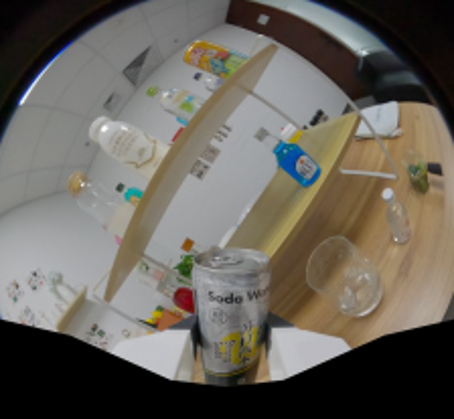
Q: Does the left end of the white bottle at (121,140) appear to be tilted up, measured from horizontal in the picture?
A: Yes.
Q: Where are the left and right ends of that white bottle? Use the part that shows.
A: (91,125) and (152,157)
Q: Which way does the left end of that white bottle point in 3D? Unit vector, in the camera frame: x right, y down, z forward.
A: x=-0.84, y=-0.53, z=-0.07
